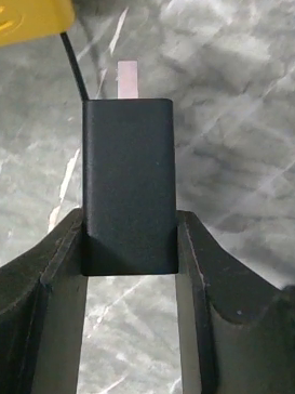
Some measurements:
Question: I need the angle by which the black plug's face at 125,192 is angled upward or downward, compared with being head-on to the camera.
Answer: 0°

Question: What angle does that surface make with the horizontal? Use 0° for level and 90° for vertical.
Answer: 29°

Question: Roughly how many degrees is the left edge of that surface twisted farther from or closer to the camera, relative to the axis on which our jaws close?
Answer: 3° closer to the camera

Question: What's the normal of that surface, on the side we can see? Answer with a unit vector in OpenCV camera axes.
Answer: [0.03, 0.02, -1.00]

